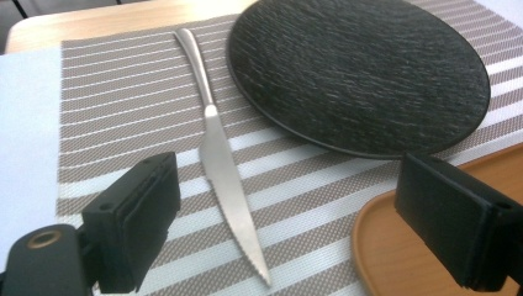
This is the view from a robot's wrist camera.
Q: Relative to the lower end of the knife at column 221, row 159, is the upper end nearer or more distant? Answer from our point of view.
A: more distant
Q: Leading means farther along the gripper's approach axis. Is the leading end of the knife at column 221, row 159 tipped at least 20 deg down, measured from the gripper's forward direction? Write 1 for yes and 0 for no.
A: 0
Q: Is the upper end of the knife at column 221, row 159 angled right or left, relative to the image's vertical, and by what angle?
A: 15 deg left
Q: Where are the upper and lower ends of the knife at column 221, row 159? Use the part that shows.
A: column 186, row 27 and column 257, row 290
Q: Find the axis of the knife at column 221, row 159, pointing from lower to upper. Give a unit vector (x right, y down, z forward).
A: x=-0.30, y=-0.81, z=0.51
